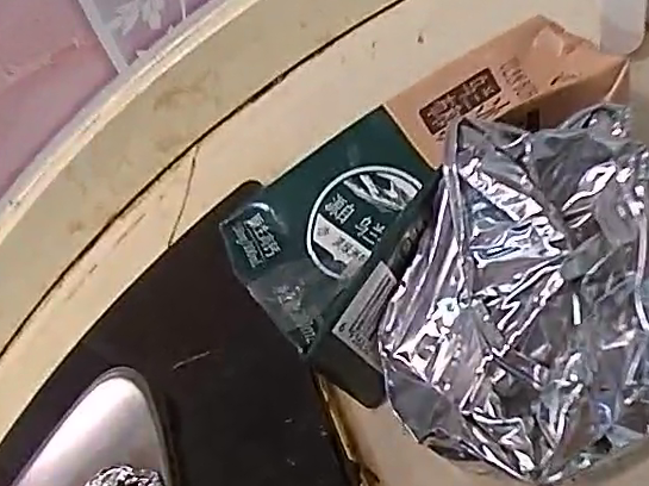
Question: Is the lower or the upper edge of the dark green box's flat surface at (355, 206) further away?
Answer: The upper edge.

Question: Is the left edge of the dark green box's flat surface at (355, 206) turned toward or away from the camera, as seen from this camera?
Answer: Away from the camera.

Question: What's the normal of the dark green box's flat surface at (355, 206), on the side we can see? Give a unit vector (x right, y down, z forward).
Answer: [-0.49, -0.56, -0.67]

